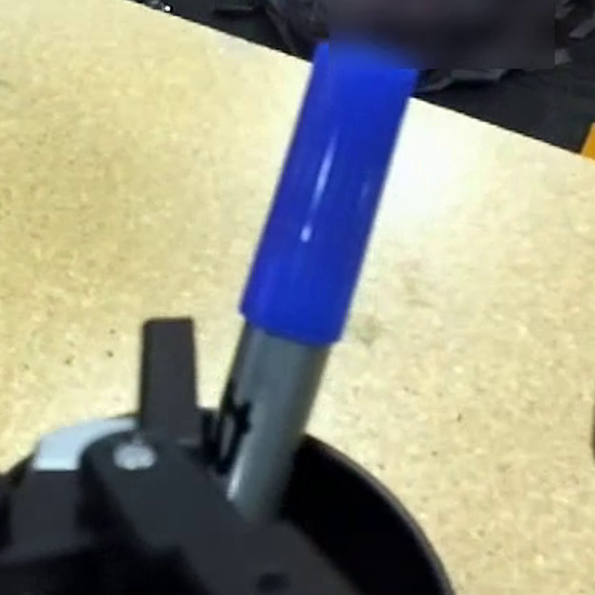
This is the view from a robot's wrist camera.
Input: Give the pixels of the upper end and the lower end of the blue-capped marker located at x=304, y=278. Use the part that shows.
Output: x=369, y=44 and x=238, y=512
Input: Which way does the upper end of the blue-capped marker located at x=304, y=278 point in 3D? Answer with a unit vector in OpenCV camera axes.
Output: x=0.27, y=-0.96, z=-0.10
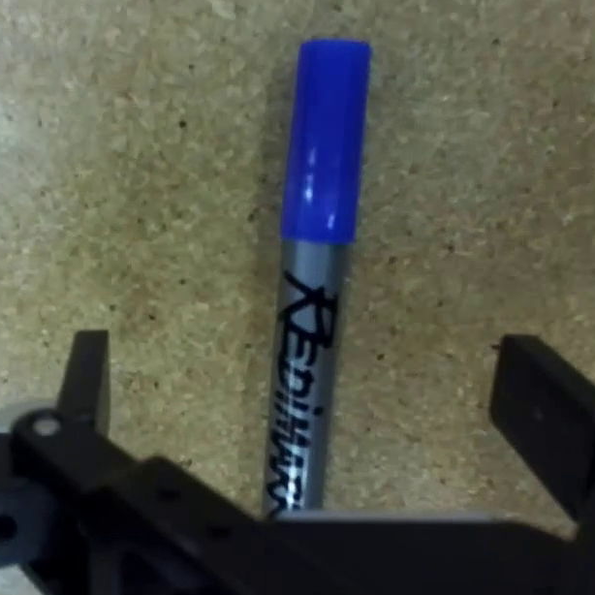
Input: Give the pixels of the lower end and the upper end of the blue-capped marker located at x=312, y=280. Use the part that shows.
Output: x=289, y=520 and x=335, y=40
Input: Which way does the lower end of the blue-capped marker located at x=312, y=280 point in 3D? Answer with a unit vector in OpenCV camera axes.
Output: x=-0.09, y=0.96, z=0.25
